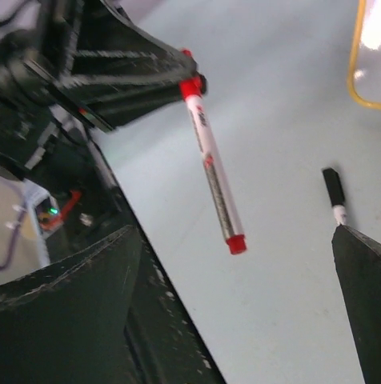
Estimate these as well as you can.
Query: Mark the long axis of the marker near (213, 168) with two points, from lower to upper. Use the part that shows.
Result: (238, 253) and (187, 78)
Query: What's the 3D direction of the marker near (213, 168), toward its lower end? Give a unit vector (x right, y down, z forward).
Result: (0.21, 0.86, -0.46)
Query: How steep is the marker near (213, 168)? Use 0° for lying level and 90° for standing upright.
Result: 9 degrees.
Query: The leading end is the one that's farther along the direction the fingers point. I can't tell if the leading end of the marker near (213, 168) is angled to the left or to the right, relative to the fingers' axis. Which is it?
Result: To the left.
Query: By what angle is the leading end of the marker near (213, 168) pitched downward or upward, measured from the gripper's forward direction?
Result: Upward by 13 degrees.
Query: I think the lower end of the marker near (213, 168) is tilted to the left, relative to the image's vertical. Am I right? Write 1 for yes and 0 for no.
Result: 0
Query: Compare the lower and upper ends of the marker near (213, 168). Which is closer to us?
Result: The lower end.
